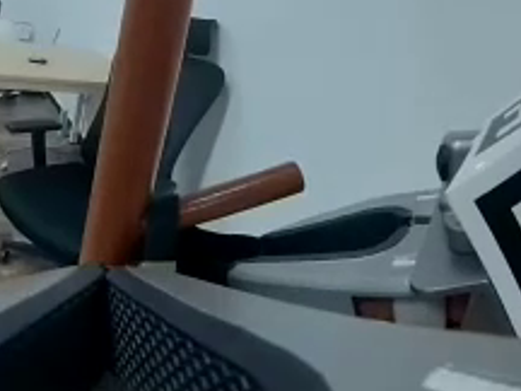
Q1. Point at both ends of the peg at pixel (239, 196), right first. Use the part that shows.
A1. (302, 175) and (177, 214)

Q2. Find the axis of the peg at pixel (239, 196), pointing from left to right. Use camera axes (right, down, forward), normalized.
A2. x=0.95, y=-0.31, z=0.00

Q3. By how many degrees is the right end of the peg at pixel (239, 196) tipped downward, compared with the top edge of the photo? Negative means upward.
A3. -17

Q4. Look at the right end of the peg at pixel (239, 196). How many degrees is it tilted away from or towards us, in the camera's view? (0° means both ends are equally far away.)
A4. Towards us by 3 degrees.

